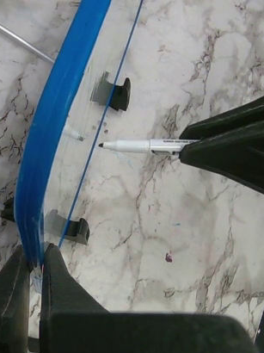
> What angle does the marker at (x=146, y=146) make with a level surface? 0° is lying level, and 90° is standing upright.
33 degrees
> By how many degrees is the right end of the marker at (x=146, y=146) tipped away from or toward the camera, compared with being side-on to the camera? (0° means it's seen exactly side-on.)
5 degrees away
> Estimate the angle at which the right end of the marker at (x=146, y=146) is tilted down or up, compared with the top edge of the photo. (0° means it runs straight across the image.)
0 degrees
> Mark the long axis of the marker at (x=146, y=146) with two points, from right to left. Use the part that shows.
(x=197, y=146) and (x=99, y=146)
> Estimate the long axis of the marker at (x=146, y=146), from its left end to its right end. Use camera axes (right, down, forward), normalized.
[1.00, 0.02, 0.04]
